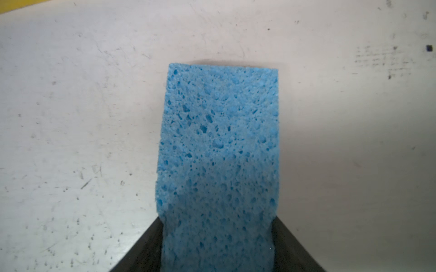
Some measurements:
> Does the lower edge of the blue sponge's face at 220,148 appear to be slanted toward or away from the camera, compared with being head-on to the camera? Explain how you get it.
Normal (right, down, forward): [0.00, -0.22, -0.98]
Result: toward
